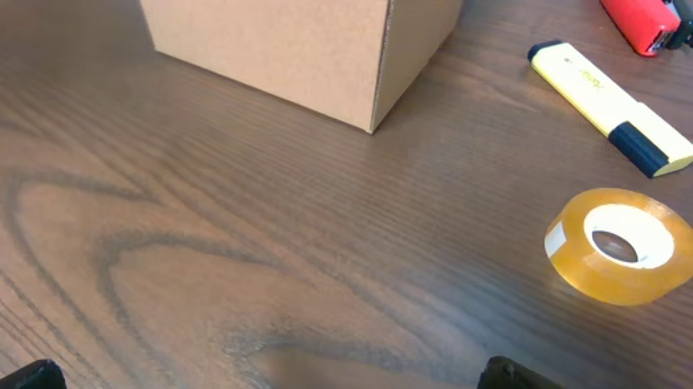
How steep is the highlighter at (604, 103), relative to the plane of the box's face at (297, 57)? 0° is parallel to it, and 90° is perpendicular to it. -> 39 deg.
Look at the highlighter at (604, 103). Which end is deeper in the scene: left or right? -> The left end.
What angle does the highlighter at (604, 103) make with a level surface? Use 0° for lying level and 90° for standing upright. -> 1 deg.
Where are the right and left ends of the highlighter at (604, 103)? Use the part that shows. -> (681, 168) and (536, 44)
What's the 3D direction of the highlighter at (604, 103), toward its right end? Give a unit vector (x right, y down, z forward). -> x=0.37, y=0.73, z=-0.57
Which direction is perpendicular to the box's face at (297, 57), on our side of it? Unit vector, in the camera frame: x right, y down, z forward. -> x=-0.49, y=0.66, z=-0.57
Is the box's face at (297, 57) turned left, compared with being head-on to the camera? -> Yes.
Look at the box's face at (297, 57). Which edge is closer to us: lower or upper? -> The upper edge.
